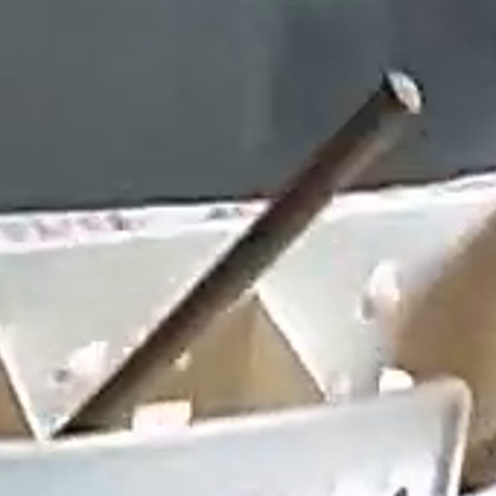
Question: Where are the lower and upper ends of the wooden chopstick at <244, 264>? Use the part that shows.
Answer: <72, 445> and <412, 79>

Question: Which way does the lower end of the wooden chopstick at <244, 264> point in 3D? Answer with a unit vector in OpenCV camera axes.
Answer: x=-0.59, y=0.64, z=0.50

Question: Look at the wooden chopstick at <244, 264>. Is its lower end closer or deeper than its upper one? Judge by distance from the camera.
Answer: Deeper

